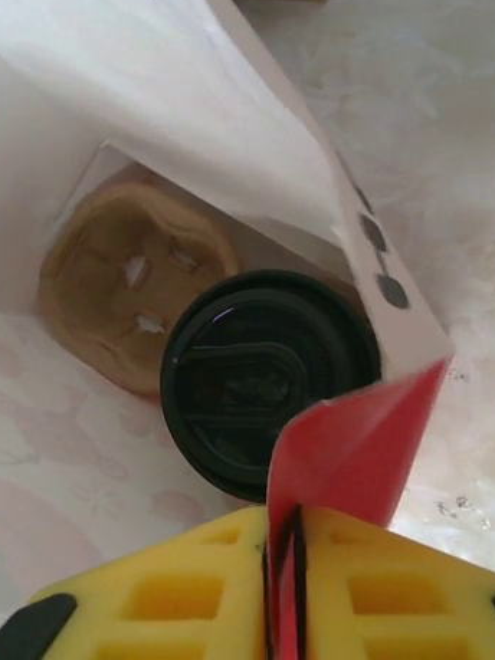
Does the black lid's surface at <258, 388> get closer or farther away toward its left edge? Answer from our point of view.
farther away
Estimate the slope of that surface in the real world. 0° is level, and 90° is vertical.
1°
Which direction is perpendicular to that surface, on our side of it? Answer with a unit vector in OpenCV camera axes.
x=-0.35, y=-0.01, z=-0.94
